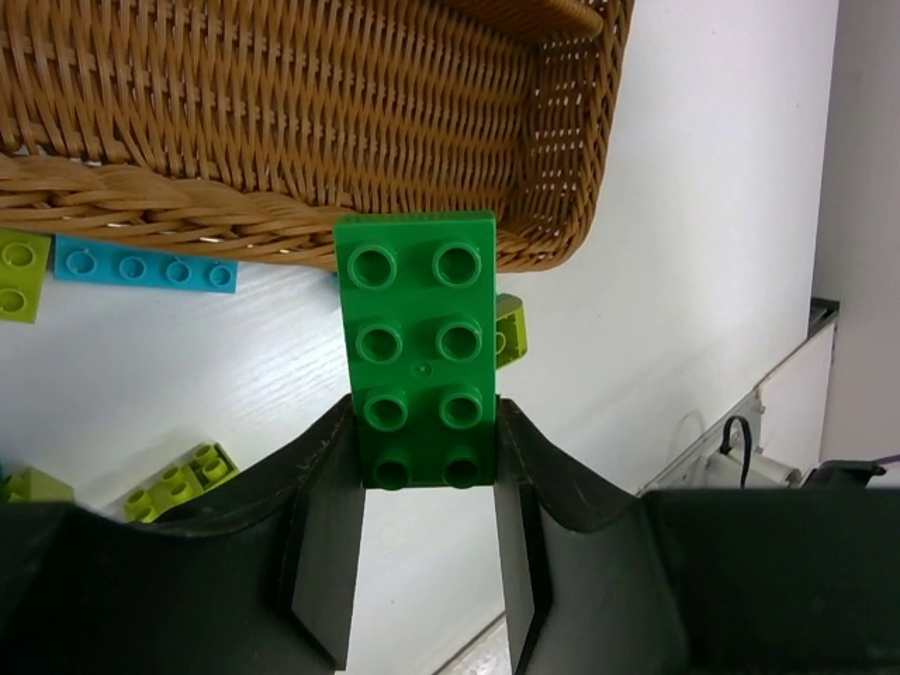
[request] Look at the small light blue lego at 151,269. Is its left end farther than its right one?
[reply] Nope.
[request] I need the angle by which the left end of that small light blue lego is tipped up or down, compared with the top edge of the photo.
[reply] 6 degrees up.
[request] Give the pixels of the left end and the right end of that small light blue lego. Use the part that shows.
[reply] 53,259 and 237,278
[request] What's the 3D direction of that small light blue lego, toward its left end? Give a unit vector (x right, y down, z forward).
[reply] x=-0.79, y=-0.04, z=-0.61
